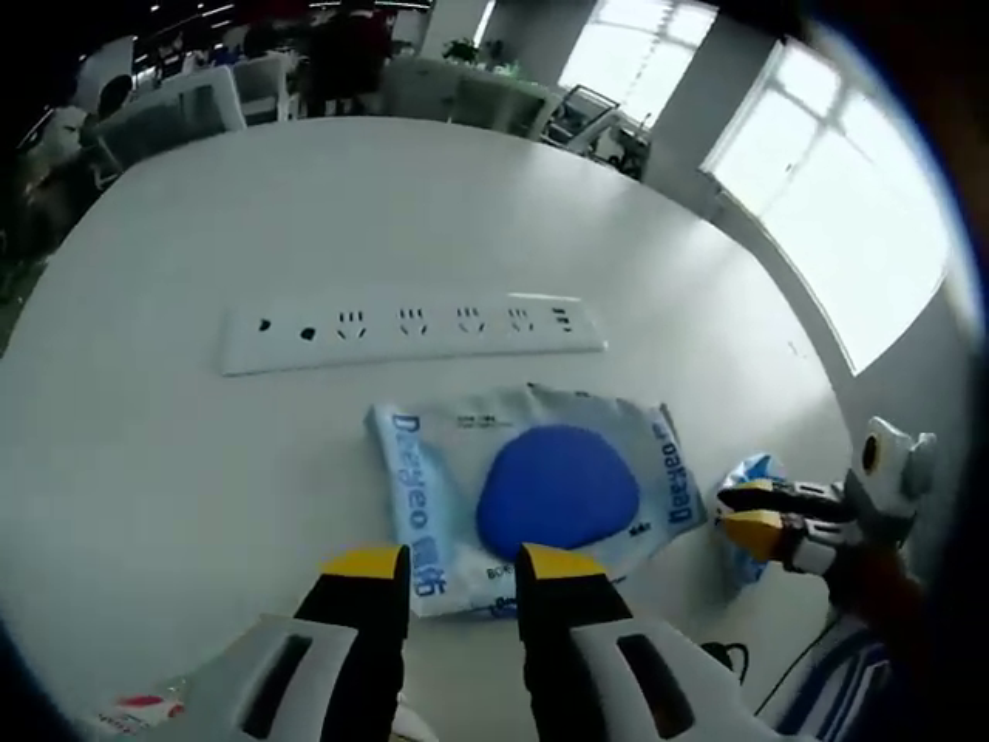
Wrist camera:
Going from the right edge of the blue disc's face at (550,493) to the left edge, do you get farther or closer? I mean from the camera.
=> closer
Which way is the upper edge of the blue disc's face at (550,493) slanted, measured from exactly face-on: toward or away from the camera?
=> away from the camera
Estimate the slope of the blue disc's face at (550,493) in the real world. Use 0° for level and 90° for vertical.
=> 3 degrees
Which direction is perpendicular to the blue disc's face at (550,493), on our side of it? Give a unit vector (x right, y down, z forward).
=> [0.31, -0.47, -0.83]
